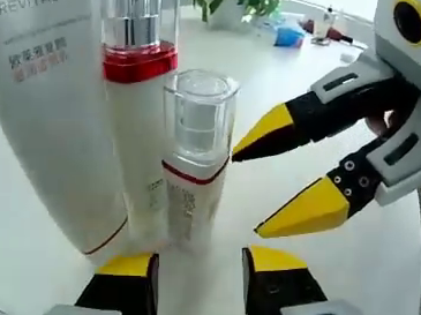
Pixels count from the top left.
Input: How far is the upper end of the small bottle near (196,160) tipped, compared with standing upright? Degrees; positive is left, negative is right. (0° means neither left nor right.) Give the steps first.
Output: Ends: upper (203,70); lower (190,249)
Axis, lower to upper (right, down, forward): x=0.09, y=-0.82, z=-0.56
Up: x=0.11, y=-0.75, z=-0.65
Result: 1
